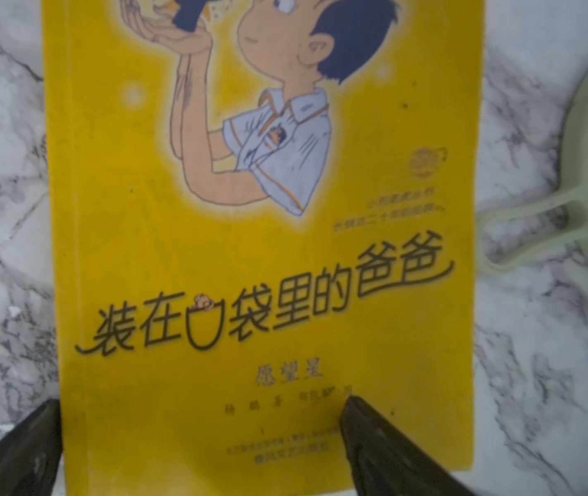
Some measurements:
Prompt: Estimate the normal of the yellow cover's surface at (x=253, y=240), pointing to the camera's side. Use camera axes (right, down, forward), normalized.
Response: [0.42, 0.00, -0.91]

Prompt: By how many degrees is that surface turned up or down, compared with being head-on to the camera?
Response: up by 1 degree

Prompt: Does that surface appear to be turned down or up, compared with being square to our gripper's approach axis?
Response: up

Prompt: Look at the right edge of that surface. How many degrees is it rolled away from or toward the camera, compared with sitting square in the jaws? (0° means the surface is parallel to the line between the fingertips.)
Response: away from the camera by 5 degrees

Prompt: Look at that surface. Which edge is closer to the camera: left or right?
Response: the left edge

